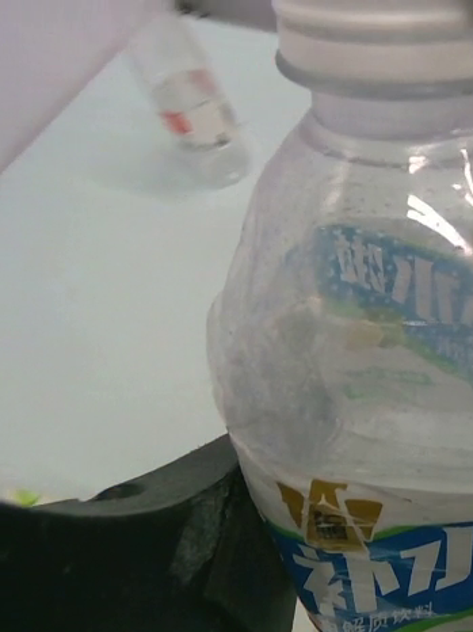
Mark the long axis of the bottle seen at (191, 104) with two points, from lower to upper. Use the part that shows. (230, 184) and (145, 10)
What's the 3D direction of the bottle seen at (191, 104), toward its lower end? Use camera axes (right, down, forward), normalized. [0.34, 0.55, 0.77]
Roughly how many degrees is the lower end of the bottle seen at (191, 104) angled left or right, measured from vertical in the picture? Right by 26 degrees.
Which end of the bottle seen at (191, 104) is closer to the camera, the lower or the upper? The upper end.
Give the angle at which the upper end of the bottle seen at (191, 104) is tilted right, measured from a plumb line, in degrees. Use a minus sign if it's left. 2
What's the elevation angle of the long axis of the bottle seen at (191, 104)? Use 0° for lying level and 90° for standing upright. 85 degrees.
